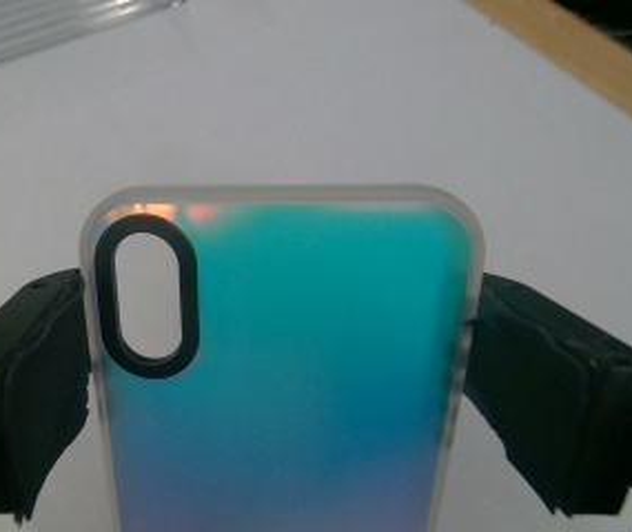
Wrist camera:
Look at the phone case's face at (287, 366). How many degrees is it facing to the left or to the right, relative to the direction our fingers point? left by 2°
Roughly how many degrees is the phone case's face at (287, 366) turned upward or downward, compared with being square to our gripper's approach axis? 0°
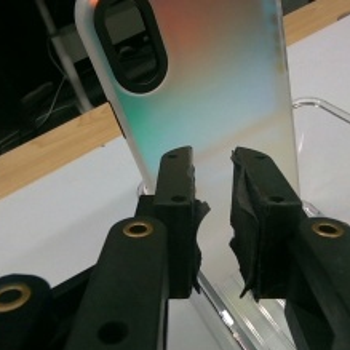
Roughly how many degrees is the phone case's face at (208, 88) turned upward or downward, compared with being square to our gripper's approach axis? down by 13°
